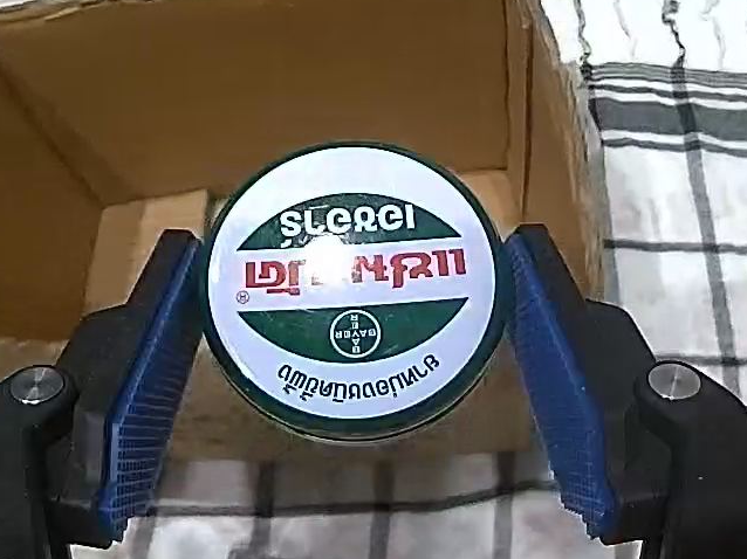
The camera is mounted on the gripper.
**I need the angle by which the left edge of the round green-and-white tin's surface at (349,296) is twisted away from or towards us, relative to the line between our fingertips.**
away by 1 degree

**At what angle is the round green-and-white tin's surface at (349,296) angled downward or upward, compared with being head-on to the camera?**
up by 14 degrees

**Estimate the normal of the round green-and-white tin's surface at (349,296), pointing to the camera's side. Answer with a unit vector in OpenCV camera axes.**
x=0.02, y=-0.27, z=-0.96

